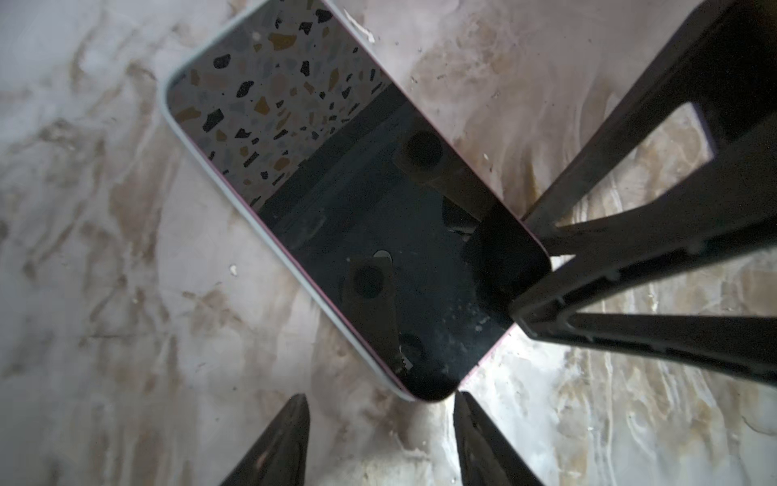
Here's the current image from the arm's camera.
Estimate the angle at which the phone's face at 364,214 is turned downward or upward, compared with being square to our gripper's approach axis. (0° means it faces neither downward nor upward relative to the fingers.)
33 deg upward
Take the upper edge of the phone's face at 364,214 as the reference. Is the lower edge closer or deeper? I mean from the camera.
closer
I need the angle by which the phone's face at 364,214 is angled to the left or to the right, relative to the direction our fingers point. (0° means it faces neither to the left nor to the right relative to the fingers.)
3 deg to the right
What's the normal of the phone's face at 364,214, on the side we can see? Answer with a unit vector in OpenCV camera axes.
x=0.08, y=-0.15, z=-0.98
